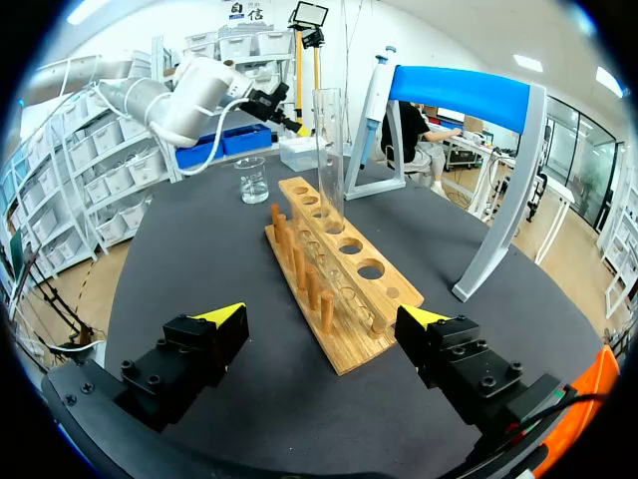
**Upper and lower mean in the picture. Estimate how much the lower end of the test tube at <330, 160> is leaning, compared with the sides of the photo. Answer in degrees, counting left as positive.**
-4

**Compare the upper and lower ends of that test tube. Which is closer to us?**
The upper end.

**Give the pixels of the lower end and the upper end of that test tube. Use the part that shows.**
<334, 233> and <324, 88>

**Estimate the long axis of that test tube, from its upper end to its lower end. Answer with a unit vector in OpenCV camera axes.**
(0.09, 0.75, 0.66)

